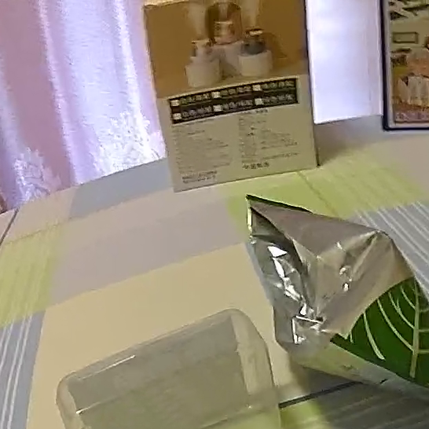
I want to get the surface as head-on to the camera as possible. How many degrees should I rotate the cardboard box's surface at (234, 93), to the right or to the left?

turn it right by 1 degree

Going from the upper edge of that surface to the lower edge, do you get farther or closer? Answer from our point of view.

farther

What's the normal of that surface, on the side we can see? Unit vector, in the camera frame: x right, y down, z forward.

[-0.03, 0.36, -0.93]

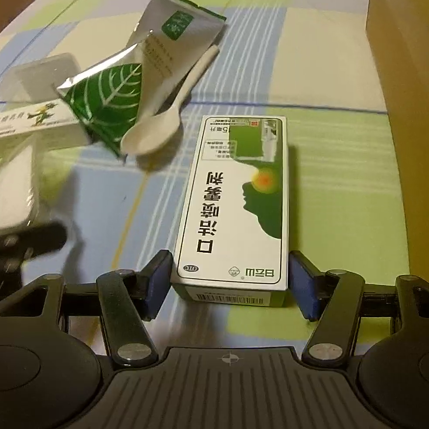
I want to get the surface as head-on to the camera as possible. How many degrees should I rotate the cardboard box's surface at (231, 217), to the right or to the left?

turn it right by 4 degrees

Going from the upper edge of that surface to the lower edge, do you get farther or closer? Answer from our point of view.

closer

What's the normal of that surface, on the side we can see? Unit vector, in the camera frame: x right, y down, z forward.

[-0.11, -0.46, -0.88]

